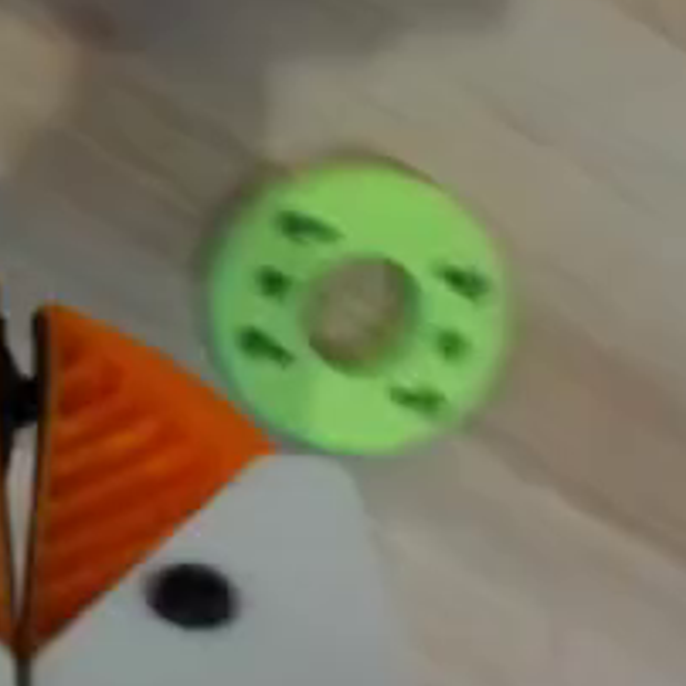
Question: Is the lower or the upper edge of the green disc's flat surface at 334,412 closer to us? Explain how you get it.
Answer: Normal (right, down, forward): (0.25, 0.27, -0.93)
Result: upper

